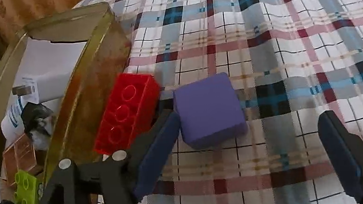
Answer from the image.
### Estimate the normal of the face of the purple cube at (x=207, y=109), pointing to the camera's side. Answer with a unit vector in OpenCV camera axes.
x=-0.37, y=-0.41, z=-0.83

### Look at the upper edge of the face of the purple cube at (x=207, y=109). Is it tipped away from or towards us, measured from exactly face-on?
Away

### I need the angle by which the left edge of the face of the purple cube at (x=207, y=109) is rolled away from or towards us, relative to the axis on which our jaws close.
Away by 6°

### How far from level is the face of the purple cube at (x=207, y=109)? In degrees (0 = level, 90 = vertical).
2°

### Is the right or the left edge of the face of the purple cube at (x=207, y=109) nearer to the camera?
Right

